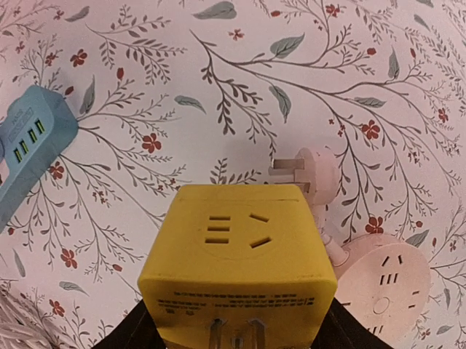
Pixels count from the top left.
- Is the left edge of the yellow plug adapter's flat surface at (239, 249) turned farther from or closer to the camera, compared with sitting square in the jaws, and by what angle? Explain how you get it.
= Normal (right, down, forward): x=0.00, y=-0.89, z=-0.45
Line between the fingertips: x=1.00, y=-0.02, z=-0.01
Result: 1 degree closer
